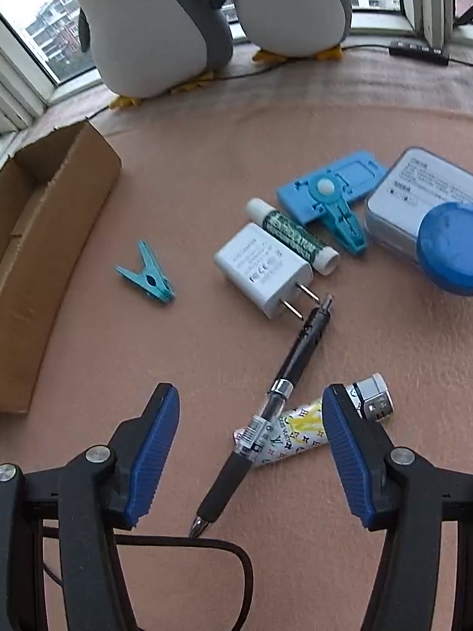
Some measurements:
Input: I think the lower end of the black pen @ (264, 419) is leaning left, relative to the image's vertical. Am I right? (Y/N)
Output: Y
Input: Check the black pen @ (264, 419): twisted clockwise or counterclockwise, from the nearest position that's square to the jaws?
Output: Clockwise.
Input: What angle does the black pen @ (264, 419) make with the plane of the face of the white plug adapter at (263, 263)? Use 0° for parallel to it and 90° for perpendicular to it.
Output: 6 deg.
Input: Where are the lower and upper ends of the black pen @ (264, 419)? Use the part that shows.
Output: (192, 538) and (329, 295)
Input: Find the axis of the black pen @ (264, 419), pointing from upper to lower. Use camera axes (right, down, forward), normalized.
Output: (-0.50, 0.83, -0.25)
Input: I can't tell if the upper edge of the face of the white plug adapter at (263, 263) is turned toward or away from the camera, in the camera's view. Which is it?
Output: Away from the camera.
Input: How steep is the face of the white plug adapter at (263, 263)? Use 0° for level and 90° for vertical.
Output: 1 deg.
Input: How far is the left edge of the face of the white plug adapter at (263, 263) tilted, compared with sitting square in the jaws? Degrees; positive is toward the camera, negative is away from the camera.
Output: -18
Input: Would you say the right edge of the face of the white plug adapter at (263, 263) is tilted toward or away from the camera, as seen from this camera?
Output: Toward the camera.
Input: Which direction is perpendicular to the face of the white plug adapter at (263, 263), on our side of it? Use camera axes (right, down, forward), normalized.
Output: (-0.34, -0.34, -0.87)
